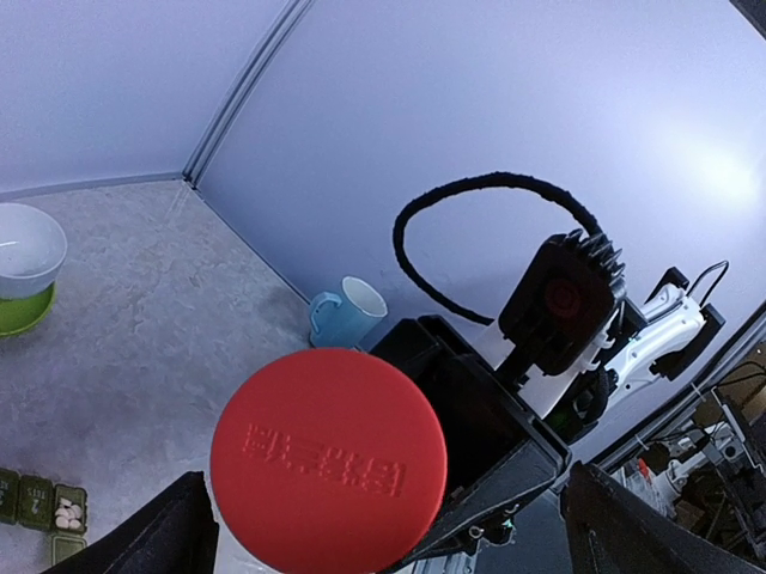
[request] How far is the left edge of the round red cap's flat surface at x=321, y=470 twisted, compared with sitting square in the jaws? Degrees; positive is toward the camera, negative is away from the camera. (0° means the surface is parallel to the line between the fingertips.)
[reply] -2
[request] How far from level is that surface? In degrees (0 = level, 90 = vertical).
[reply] 51°
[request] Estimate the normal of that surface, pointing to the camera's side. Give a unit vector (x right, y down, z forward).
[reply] [-0.05, -0.47, -0.88]
